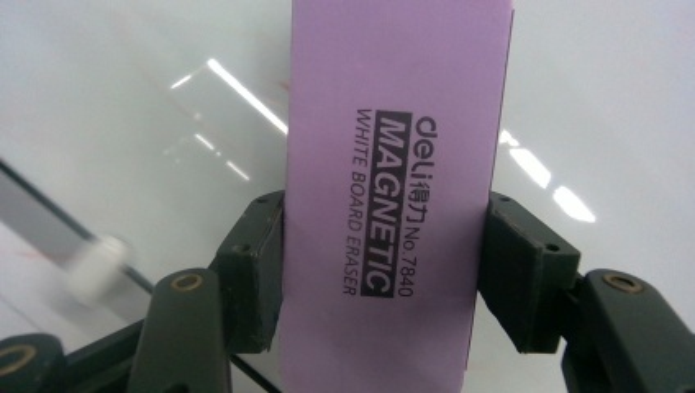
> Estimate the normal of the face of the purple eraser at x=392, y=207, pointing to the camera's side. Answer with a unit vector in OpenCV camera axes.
(-0.05, 0.18, -0.98)
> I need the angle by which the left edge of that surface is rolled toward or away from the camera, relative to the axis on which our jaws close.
3° away from the camera
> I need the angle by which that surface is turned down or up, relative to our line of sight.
12° down
